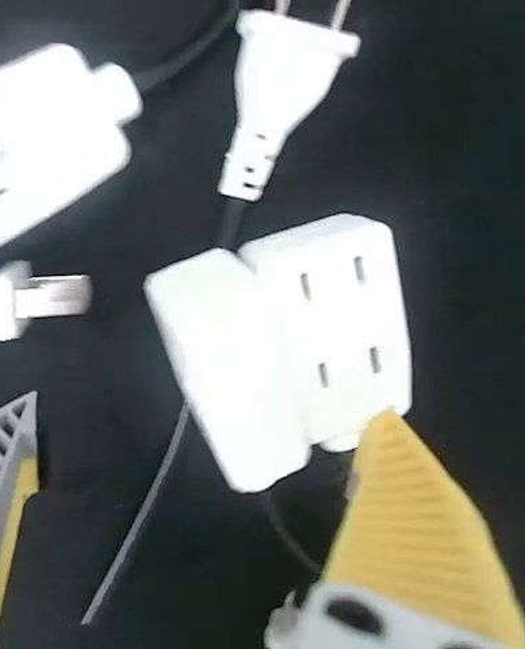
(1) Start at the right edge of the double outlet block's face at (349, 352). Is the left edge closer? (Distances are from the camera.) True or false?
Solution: true
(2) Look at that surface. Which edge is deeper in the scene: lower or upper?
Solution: the lower edge
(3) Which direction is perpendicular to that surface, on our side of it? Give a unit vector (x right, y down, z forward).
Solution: [0.38, 0.32, -0.87]
